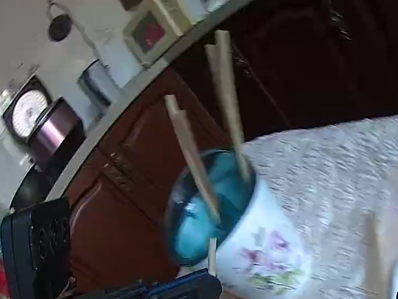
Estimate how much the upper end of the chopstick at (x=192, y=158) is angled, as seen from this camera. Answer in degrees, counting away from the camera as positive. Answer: 2
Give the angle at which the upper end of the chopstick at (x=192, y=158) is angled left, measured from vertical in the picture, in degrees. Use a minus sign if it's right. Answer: 21
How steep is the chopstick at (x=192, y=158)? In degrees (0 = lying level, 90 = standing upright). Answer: 63 degrees
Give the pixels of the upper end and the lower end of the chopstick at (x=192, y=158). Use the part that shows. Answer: (x=170, y=93) and (x=220, y=221)
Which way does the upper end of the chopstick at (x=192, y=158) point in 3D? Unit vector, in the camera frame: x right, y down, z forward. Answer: (-0.40, -0.92, 0.05)
